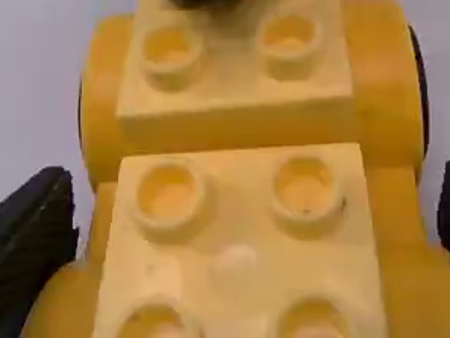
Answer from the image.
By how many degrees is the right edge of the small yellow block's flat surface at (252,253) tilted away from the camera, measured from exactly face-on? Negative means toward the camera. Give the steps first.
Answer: Normal (right, down, forward): [-0.11, -0.46, -0.88]
Result: -5
